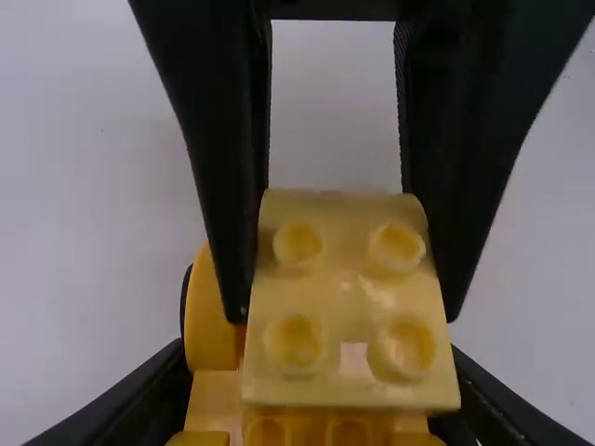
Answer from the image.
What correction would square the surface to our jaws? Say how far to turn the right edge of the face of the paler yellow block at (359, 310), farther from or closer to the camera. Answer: turn it 2 degrees closer to the camera
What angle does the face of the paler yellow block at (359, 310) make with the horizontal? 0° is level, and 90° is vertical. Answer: 13 degrees
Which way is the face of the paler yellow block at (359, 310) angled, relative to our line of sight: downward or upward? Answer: upward
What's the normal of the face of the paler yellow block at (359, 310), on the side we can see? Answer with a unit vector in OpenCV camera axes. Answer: (0.01, -0.43, -0.90)
